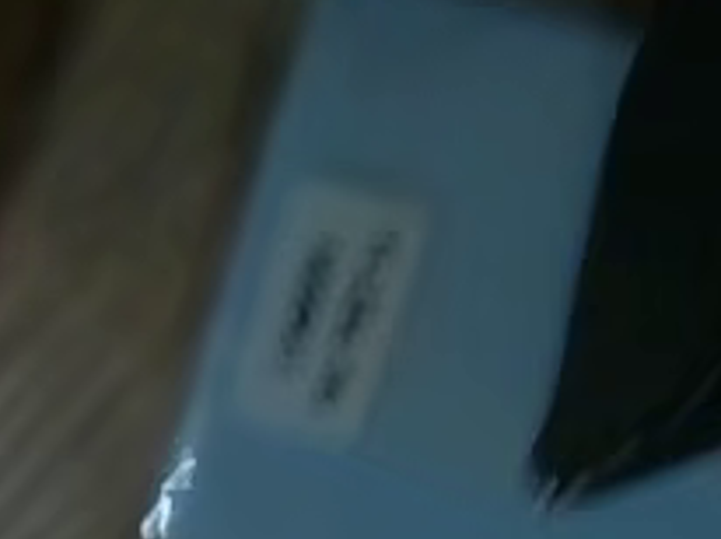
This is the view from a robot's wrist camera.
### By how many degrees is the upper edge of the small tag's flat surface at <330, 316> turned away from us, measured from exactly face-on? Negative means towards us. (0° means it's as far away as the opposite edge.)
-13

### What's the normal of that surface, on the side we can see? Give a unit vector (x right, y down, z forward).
(-0.07, 0.20, -0.98)

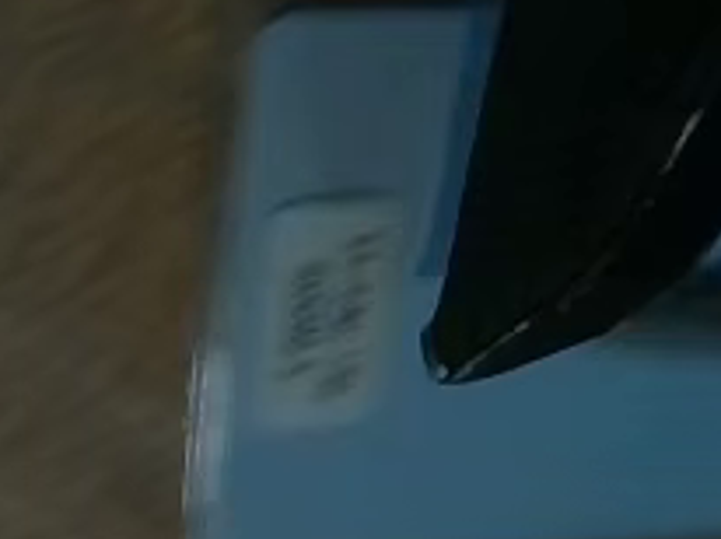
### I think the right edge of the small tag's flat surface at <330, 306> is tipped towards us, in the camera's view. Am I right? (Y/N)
N

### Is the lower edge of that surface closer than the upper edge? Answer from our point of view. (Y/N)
N

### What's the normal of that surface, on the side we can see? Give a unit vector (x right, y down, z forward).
(0.33, 0.40, -0.86)

